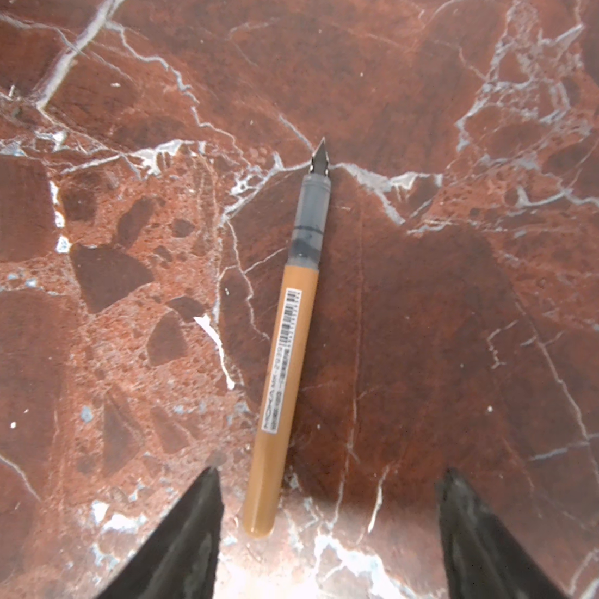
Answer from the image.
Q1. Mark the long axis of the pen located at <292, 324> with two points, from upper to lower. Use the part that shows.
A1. <323, 140> and <255, 537>

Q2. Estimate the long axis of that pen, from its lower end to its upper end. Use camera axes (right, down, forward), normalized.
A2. [0.18, -0.98, 0.07]

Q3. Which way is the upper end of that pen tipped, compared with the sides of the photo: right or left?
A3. Right

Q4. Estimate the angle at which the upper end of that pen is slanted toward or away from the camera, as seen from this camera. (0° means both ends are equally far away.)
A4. 0°

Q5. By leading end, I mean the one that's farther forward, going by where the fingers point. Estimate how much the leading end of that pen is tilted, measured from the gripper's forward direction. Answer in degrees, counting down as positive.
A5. -55

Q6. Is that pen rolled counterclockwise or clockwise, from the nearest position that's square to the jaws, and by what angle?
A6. Clockwise by 12°

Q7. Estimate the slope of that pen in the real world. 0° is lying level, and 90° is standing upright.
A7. 1°

